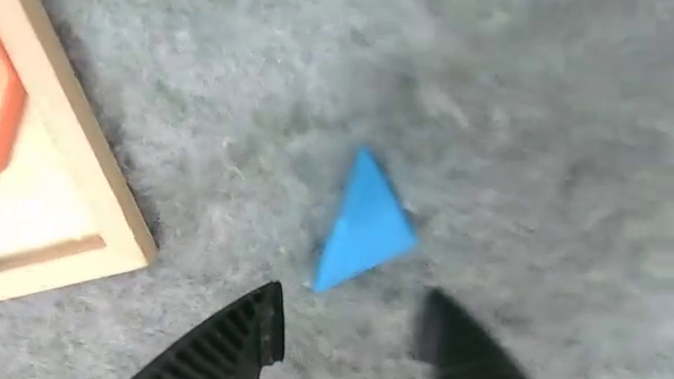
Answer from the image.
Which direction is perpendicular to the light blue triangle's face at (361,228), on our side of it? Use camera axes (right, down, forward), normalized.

(0.00, 0.36, -0.93)

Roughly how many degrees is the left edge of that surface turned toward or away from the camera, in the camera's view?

3° toward

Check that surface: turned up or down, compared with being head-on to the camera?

Down

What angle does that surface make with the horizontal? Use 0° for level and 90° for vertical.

3°

